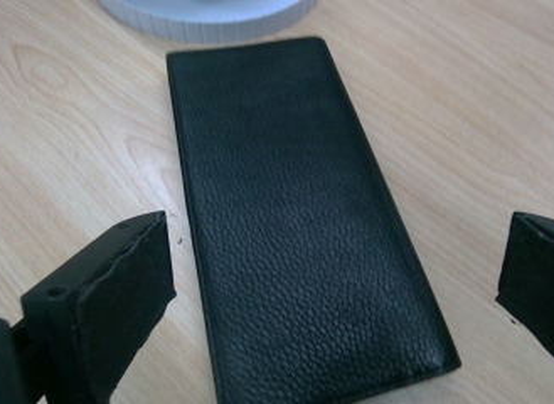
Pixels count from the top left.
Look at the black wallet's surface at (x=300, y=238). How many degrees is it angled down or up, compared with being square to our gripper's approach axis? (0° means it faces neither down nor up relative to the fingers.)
44° up

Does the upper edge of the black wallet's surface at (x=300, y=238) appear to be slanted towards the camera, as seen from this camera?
no

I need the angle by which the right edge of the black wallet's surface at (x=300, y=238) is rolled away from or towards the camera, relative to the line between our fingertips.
4° away

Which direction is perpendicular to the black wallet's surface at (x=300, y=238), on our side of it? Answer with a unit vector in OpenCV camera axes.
[0.01, -0.44, -0.90]

